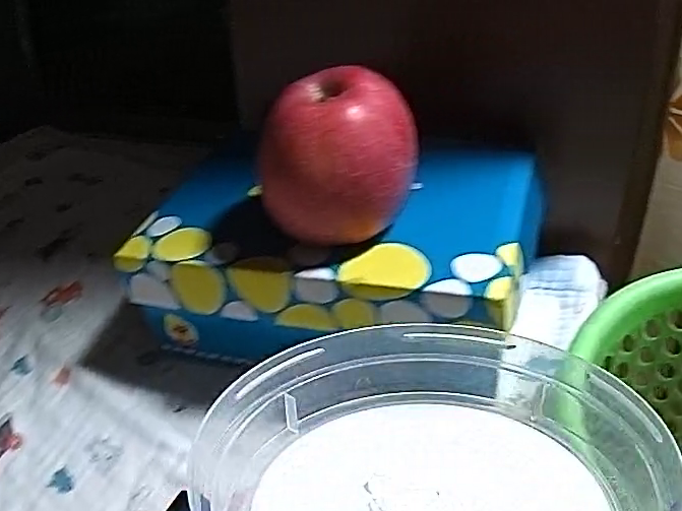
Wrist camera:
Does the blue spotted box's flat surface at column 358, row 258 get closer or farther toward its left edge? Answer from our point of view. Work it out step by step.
Normal (right, down, forward): (-0.13, -0.80, -0.59)
Result: farther

